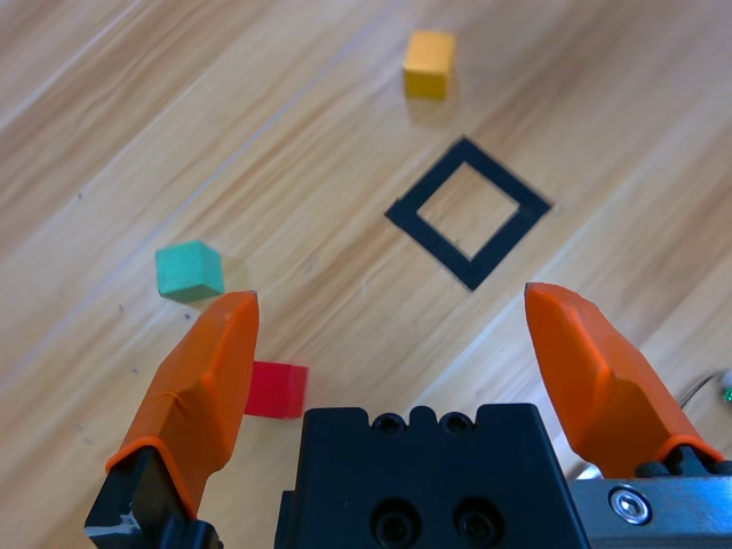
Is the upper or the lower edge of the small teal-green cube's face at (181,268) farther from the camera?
the upper edge
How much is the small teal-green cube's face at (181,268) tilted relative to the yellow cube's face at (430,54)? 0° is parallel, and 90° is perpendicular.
1°
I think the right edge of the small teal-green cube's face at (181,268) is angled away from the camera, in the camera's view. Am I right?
no
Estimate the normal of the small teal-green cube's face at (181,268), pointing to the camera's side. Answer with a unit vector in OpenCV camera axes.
(-0.14, -0.25, -0.96)
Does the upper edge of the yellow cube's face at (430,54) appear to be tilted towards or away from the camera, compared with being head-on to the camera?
away from the camera
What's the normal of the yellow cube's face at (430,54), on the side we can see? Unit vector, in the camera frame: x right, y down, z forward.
(-0.16, -0.25, -0.96)
